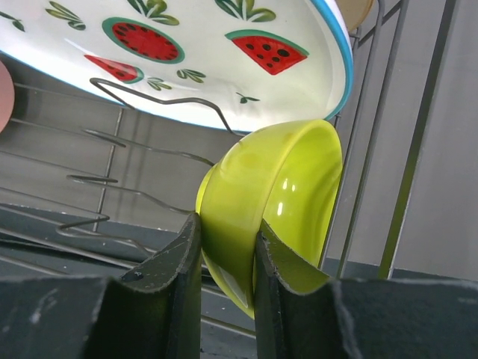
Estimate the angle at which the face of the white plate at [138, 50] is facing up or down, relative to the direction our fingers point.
33° down
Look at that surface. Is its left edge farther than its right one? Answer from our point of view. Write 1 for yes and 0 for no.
1
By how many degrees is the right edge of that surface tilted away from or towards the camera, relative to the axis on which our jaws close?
6° towards
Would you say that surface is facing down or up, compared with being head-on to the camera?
down
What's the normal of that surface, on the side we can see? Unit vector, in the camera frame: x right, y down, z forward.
(-0.12, 0.99, -0.12)
